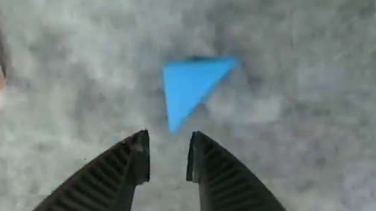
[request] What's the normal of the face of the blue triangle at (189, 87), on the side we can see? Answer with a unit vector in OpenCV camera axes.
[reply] x=-0.03, y=0.37, z=-0.93
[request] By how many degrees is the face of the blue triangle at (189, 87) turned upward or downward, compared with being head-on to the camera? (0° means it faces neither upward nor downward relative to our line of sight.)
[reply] 19° downward.
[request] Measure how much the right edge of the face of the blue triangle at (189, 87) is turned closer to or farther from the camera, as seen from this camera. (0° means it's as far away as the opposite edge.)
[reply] 1° closer to the camera.
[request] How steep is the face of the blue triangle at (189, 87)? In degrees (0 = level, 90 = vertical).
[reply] 3°.
